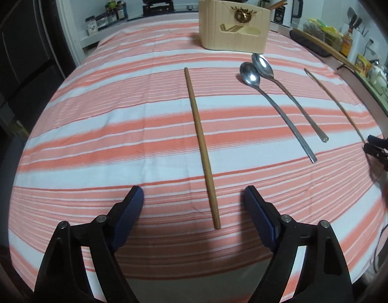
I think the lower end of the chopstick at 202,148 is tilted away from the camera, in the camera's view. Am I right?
No

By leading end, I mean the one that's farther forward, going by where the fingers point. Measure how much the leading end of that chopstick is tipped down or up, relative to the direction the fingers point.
Up by 42°

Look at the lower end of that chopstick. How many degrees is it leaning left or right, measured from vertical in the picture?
Right by 11°

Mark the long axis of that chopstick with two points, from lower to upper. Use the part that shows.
218,229 and 185,67

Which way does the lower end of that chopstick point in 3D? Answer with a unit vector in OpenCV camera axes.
[0.14, 0.84, -0.52]

